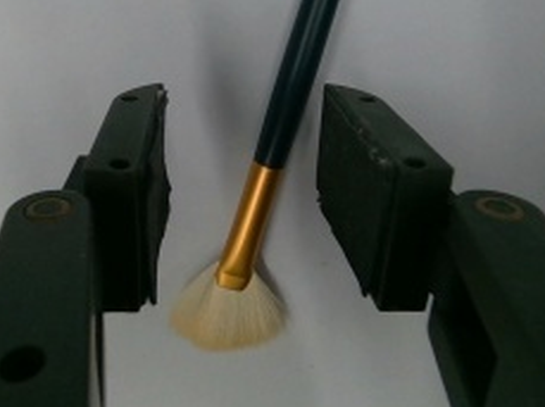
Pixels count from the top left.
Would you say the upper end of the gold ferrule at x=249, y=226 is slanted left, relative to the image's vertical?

No

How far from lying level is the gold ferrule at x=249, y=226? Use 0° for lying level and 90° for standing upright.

0°

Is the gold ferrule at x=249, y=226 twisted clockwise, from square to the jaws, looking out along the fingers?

Yes

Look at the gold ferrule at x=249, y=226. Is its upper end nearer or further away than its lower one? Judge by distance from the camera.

Nearer

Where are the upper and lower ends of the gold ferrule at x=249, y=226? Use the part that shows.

x=267, y=166 and x=230, y=289

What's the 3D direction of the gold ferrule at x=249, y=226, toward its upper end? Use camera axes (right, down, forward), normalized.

x=0.28, y=-0.86, z=-0.43

